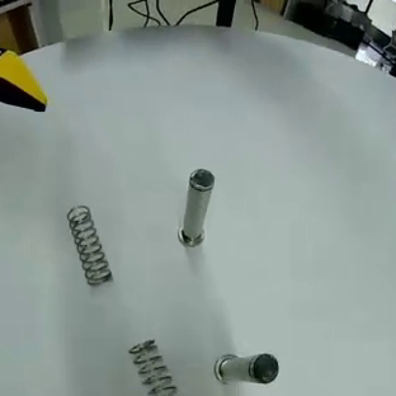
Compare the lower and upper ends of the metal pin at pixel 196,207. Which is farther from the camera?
The lower end.
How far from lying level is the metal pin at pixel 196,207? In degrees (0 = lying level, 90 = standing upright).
89 degrees.
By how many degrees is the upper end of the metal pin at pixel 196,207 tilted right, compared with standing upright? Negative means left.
0
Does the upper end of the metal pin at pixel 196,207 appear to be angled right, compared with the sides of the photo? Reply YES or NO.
YES
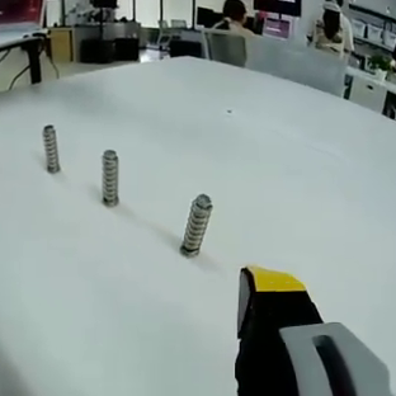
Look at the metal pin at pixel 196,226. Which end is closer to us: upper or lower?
The upper end.
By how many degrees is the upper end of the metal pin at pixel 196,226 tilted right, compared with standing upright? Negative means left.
0
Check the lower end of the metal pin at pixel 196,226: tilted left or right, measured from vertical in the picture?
Left.
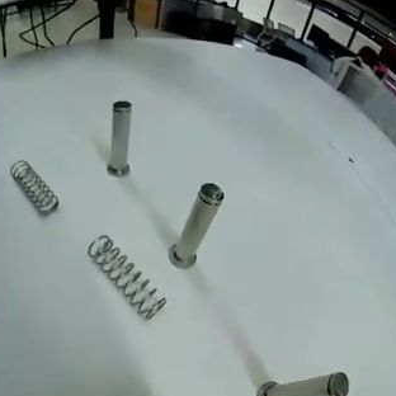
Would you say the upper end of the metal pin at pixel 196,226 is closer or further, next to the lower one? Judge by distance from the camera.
Closer.
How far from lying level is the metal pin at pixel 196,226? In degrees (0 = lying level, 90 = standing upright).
89 degrees.
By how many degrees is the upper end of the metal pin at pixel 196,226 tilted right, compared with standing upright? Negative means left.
0
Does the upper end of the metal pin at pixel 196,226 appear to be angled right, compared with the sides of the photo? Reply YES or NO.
YES
